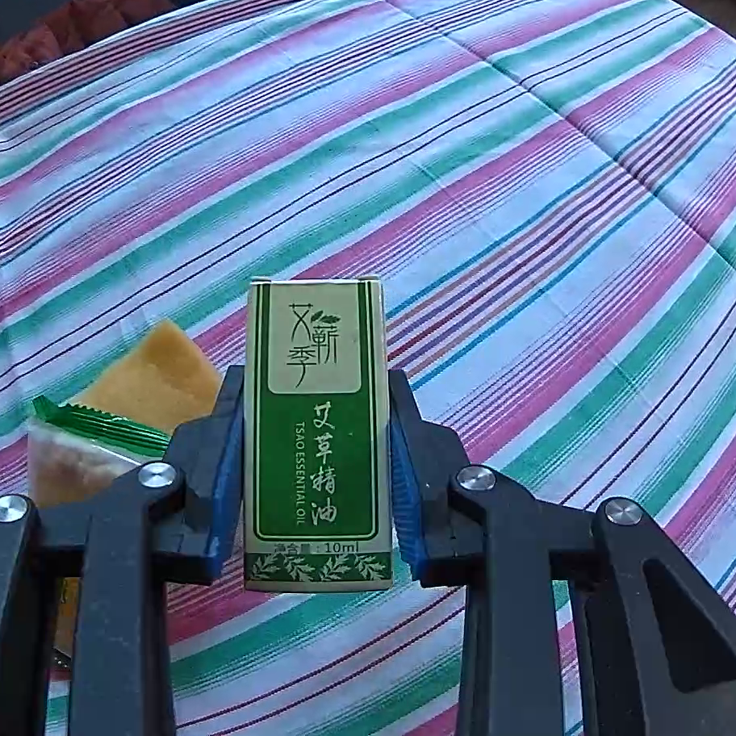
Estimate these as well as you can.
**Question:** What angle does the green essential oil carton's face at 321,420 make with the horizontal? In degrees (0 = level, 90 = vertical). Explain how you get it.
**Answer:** Normal (right, down, forward): [0.06, -0.27, -0.96]
Up: [-0.04, -0.37, -0.93]
Result: 8 deg

